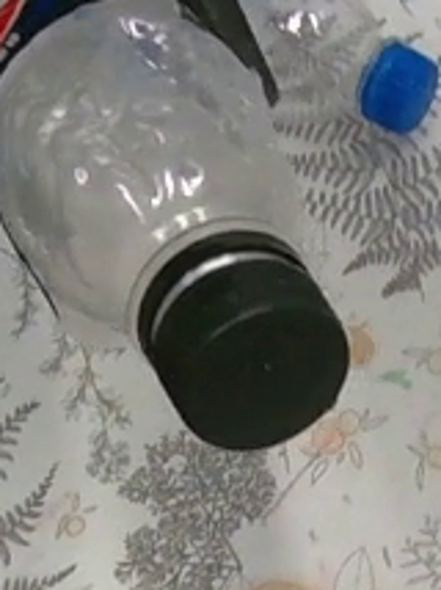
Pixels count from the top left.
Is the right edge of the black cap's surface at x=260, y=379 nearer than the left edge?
no
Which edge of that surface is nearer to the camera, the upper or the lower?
the upper edge
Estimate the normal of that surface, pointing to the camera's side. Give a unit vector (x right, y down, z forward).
(0.28, 0.45, -0.85)
